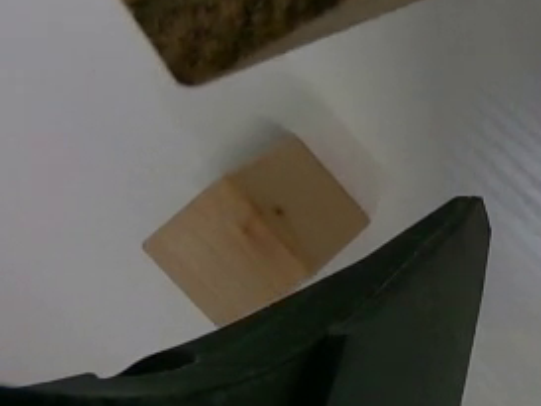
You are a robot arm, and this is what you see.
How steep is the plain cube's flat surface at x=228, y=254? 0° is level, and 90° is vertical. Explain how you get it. Normal (right, down, forward): (-0.49, 0.36, -0.79)
Up: (-0.51, 0.38, -0.78)
Result: 2°
